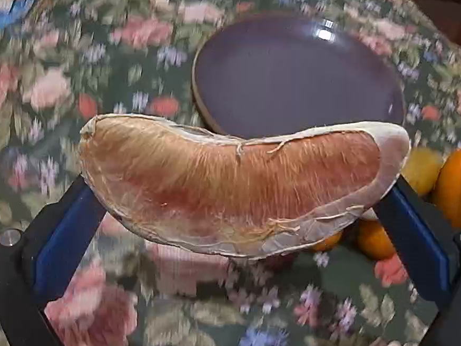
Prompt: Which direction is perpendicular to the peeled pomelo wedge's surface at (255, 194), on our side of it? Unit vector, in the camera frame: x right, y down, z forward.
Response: x=-0.03, y=0.32, z=-0.95

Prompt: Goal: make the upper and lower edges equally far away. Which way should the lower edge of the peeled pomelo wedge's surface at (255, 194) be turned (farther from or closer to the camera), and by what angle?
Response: Turn it 23 degrees closer to the camera

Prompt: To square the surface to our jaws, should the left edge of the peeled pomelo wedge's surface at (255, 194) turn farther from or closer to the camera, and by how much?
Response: 0 degrees

